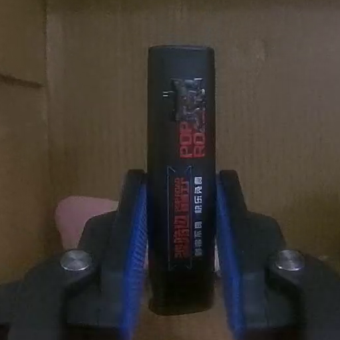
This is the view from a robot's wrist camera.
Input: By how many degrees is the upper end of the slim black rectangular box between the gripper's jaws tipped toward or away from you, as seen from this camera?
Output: Toward me by 9 deg.
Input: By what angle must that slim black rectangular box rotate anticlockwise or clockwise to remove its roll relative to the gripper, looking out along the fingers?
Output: Turn it clockwise by 1 deg.
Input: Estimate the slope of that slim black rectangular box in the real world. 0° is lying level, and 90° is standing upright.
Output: 14 deg.
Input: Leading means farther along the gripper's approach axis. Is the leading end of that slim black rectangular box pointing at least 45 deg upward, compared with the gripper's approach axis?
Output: Yes.
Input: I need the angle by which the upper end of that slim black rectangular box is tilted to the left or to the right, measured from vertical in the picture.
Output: To the left by 1 deg.
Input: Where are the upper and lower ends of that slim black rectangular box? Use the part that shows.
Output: <179, 44> and <183, 315>
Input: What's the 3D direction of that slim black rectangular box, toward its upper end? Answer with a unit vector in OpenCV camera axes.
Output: x=-0.01, y=-0.99, z=-0.11
